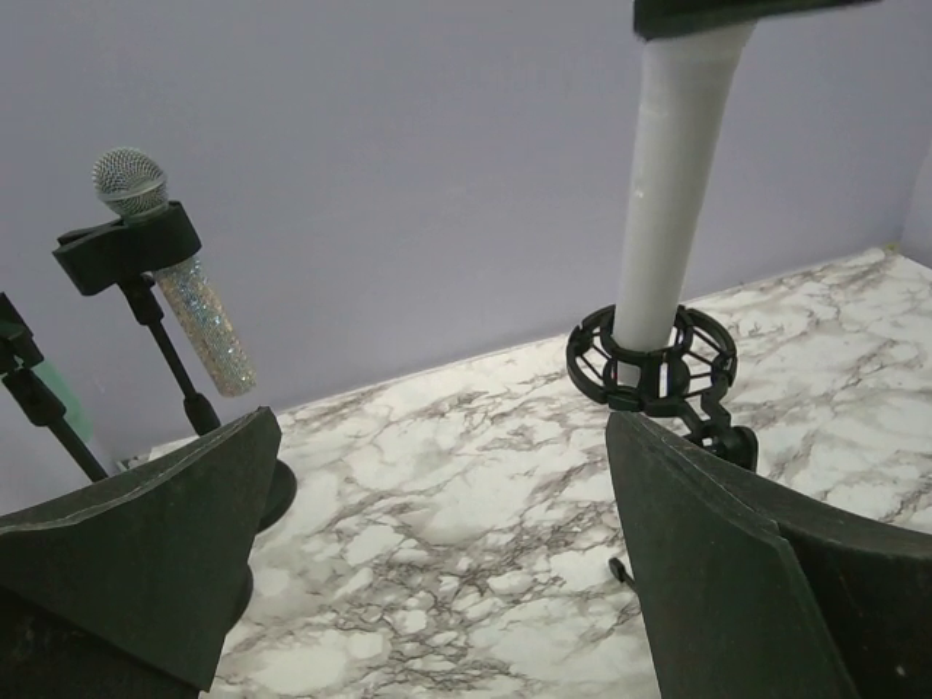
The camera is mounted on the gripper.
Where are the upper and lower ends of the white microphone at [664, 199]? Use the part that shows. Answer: [695, 22] and [638, 351]
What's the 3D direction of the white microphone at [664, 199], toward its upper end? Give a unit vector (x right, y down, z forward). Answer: [-0.09, -0.71, -0.70]
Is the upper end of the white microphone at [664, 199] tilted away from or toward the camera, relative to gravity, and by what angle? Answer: 8° toward
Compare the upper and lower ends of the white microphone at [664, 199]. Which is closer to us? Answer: upper
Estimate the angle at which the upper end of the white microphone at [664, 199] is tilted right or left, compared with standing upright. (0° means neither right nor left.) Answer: 6° right
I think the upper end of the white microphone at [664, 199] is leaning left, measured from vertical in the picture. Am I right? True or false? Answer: false
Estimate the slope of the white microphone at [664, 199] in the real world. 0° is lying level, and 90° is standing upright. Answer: 81°
